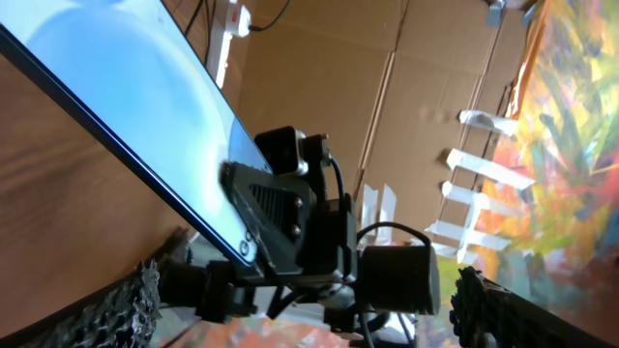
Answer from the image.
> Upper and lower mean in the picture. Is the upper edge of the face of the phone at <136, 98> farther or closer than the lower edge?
Farther
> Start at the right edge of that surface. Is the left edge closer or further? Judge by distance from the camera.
Closer
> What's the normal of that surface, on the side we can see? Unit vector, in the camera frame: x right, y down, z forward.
x=0.93, y=-0.14, z=-0.34
